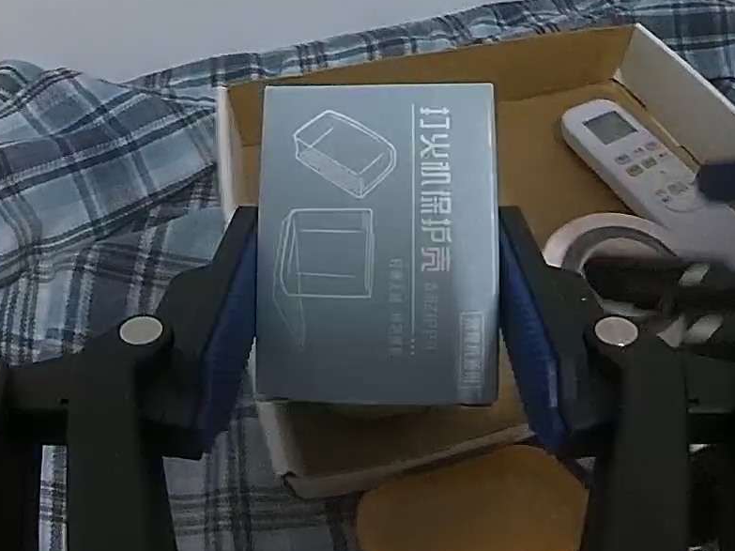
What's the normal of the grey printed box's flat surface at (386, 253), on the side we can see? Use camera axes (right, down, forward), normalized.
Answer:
[-0.13, -0.01, -0.99]
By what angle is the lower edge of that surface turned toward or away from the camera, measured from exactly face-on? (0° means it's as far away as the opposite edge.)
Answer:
toward by 3 deg
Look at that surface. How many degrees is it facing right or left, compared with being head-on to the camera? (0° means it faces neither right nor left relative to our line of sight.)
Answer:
left by 6 deg
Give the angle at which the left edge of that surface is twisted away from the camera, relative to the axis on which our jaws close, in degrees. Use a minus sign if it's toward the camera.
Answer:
7
